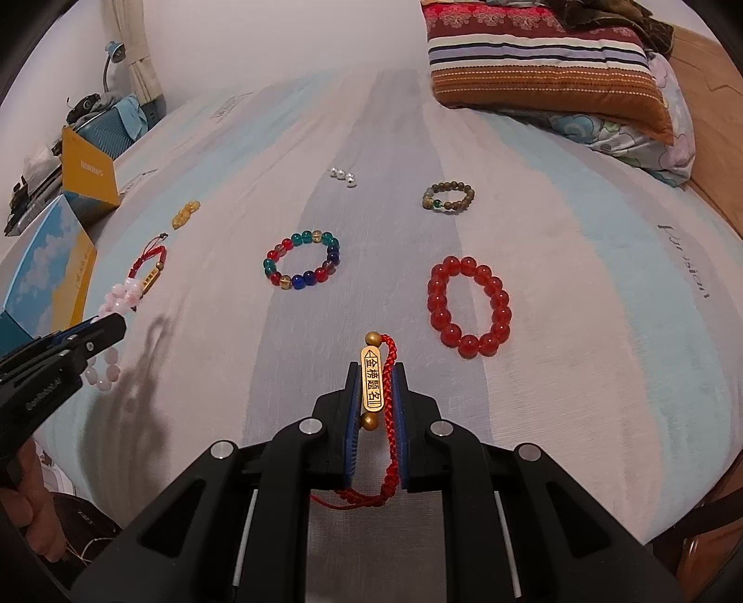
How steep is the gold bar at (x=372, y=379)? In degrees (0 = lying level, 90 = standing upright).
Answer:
10 deg
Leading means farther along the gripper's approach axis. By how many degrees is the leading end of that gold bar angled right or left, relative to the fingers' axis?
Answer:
1 deg left
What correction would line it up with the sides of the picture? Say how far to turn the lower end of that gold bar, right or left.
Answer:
0 deg
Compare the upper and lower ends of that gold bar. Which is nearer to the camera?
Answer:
lower
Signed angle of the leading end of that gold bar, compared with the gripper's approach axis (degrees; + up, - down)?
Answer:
29
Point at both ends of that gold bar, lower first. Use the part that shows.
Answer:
(x=371, y=412) and (x=372, y=345)
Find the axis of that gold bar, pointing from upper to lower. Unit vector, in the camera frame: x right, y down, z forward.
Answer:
(-0.01, 0.68, -0.73)
